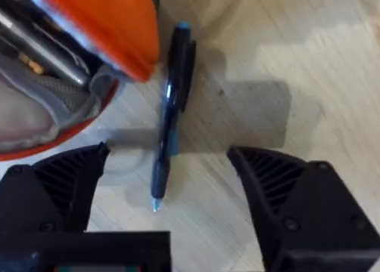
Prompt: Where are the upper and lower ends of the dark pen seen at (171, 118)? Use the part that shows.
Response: (188, 23) and (154, 211)

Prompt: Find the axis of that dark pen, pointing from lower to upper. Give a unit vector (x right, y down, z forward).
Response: (0.19, -0.87, -0.45)

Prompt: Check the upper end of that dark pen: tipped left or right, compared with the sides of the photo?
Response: right

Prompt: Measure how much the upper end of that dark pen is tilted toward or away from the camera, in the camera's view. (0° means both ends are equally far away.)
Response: toward the camera by 27 deg

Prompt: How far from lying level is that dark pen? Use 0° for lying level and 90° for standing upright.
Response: 1 deg

